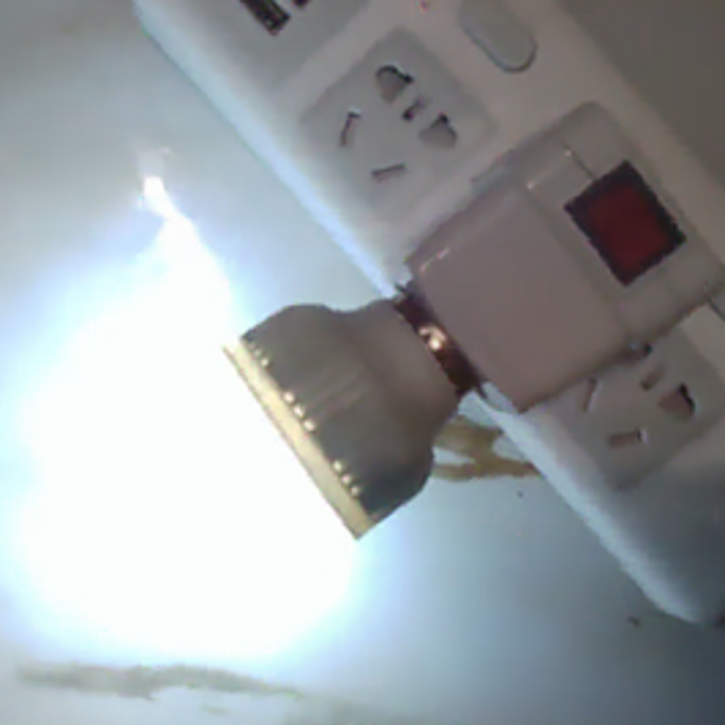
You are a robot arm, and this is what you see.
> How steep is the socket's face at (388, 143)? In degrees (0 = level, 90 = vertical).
2 degrees
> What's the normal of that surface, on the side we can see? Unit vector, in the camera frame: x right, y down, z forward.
[0.06, 0.02, -1.00]
